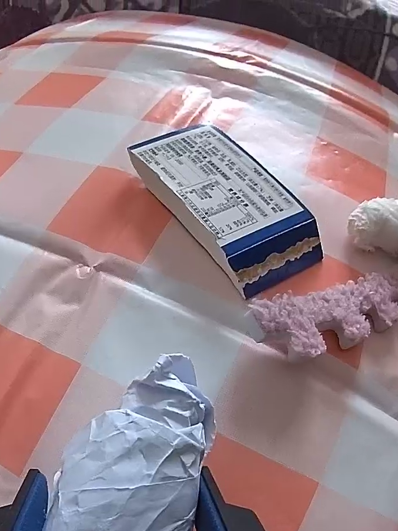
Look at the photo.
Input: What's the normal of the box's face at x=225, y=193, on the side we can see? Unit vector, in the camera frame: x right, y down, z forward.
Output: x=0.09, y=-0.56, z=-0.83
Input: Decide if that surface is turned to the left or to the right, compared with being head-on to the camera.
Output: to the right
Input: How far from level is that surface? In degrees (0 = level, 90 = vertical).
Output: 1 degree
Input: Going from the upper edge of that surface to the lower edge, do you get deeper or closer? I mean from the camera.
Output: closer
